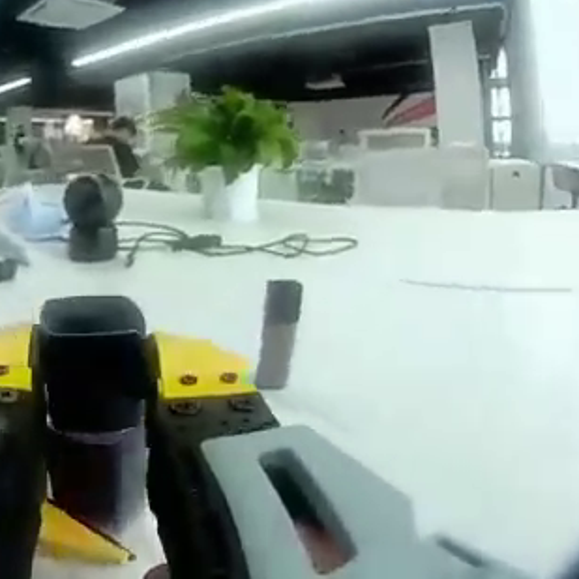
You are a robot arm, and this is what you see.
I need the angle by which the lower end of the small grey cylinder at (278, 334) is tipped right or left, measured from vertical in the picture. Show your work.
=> Ends: lower (268, 389); upper (285, 279)
Result: 9° left
